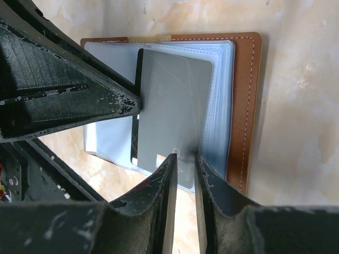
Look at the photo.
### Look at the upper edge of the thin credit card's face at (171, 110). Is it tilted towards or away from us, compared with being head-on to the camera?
Towards us.

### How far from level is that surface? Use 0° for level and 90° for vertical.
2°.

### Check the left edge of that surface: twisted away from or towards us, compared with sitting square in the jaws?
Away from us.

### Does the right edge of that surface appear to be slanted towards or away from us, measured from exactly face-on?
Towards us.

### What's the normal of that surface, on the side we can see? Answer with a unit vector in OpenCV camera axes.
[-0.61, 0.18, -0.78]

